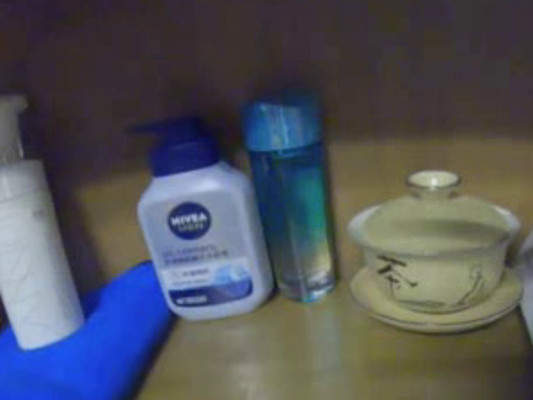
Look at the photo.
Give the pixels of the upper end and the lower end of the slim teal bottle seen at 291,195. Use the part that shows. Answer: 277,91 and 308,301
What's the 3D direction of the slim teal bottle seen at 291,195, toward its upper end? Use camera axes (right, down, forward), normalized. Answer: (-0.16, -0.92, -0.36)
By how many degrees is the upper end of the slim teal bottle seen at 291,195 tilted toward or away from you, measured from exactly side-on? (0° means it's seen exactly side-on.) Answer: 22 degrees toward me
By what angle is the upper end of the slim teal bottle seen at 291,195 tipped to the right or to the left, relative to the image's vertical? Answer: 8 degrees to the left
